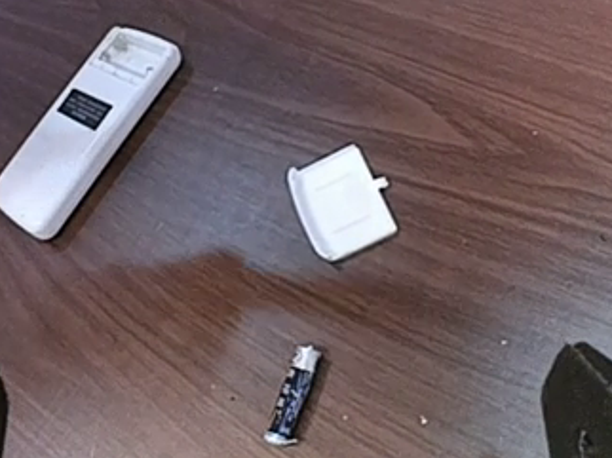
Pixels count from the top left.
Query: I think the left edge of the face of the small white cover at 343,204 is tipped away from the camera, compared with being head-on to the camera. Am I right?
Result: yes
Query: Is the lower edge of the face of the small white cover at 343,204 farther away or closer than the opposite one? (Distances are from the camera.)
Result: closer
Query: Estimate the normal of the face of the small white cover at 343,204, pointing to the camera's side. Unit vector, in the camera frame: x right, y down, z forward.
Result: (-0.26, -0.39, -0.88)
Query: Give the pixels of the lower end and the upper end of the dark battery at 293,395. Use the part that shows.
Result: 276,445 and 311,346
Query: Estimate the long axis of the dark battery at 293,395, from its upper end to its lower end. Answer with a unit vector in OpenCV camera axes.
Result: (-0.30, 0.91, -0.29)
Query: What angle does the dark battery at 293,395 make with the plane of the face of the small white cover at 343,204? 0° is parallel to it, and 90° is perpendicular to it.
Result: 1 degree
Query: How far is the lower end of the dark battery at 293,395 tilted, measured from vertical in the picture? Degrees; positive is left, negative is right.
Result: 19
